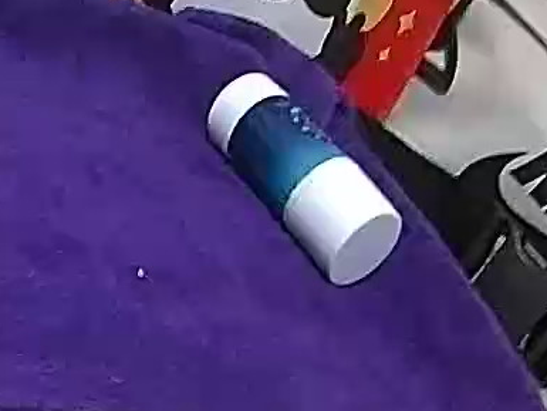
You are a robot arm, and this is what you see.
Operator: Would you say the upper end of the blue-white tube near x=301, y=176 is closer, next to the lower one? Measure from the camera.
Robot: Nope.
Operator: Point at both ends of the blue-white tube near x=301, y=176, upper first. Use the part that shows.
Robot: x=221, y=88 and x=376, y=269
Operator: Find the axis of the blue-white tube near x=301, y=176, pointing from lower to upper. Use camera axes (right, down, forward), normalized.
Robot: [-0.58, -0.68, 0.45]
